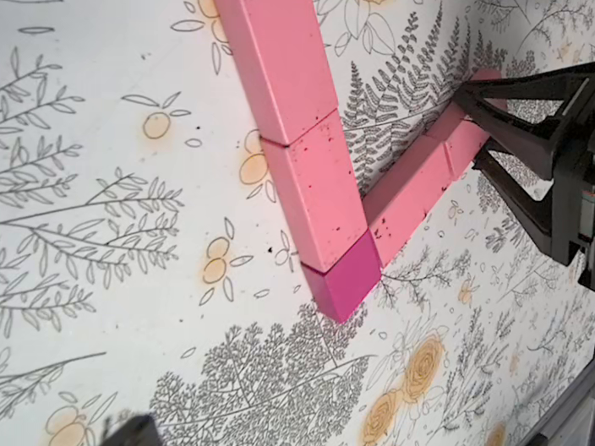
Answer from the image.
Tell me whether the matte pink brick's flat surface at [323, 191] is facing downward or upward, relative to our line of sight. down
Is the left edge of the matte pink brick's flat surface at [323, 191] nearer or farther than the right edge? nearer
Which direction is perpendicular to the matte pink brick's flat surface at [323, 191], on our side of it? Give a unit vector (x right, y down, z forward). (0.67, 0.32, -0.67)
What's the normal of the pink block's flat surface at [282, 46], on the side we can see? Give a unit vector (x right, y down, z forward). (0.64, 0.33, -0.69)
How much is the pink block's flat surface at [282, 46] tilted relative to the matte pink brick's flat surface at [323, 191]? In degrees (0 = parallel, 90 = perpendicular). 2 deg
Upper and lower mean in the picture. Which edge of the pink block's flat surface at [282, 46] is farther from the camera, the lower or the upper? lower
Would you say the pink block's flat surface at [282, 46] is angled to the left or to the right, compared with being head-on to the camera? right
